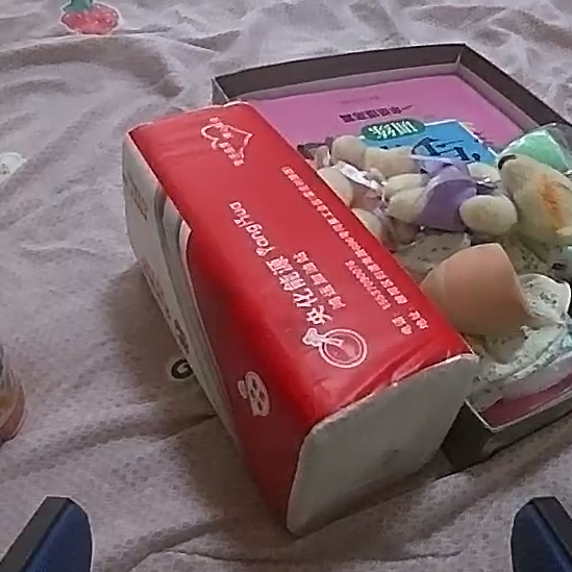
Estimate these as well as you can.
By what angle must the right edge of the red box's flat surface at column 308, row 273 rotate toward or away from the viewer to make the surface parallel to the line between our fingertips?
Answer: Turn it 4° toward the viewer
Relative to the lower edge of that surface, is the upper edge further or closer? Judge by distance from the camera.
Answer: Further
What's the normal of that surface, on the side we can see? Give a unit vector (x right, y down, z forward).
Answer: x=0.06, y=-0.68, z=-0.73
